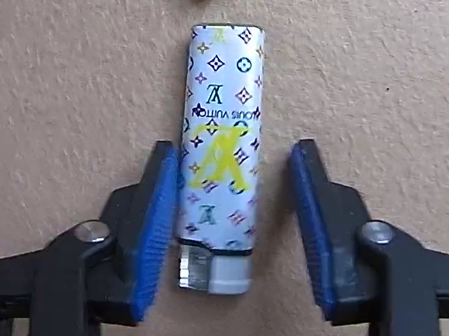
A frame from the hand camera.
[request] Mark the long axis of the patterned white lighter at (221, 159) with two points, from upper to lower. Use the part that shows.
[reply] (225, 24) and (217, 294)
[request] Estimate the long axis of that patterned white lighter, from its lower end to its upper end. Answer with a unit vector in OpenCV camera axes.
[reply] x=0.03, y=-1.00, z=-0.09
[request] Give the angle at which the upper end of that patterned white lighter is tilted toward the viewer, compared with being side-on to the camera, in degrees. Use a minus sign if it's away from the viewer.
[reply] 4
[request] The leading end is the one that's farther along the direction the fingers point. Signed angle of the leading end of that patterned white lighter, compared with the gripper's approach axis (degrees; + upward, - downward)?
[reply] 63
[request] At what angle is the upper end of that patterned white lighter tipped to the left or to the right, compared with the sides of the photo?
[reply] right by 2°
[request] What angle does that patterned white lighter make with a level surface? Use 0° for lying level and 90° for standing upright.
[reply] 1°
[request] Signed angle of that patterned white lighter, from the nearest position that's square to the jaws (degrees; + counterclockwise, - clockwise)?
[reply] -2
